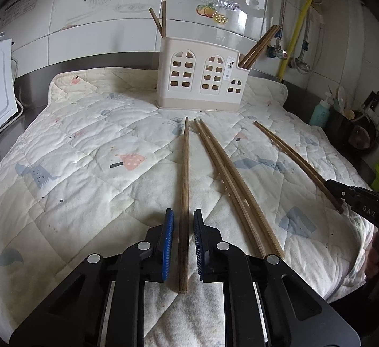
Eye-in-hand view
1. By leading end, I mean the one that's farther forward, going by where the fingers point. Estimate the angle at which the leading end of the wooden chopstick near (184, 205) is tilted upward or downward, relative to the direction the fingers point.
26 degrees upward
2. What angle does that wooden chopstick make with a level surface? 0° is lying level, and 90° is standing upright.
0 degrees
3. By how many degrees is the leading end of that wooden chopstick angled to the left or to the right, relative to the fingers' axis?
2 degrees to the right
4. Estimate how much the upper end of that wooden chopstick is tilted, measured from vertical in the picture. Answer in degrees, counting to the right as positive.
2
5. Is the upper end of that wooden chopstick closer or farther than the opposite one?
farther
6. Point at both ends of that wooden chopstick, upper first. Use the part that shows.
(187, 117) and (181, 293)
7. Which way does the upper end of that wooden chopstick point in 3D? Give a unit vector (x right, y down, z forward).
(0.00, -0.67, 0.75)
